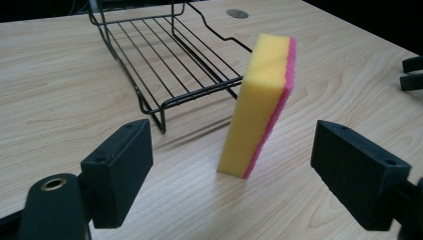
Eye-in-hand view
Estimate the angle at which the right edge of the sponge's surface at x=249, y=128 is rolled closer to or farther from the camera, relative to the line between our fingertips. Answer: Closer to the camera by 18°
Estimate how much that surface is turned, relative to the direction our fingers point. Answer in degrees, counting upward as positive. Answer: -28
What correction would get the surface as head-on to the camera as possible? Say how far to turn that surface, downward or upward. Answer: Turn it upward by 45°
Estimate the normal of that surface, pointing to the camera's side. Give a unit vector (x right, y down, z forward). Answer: [-0.31, 0.67, -0.67]
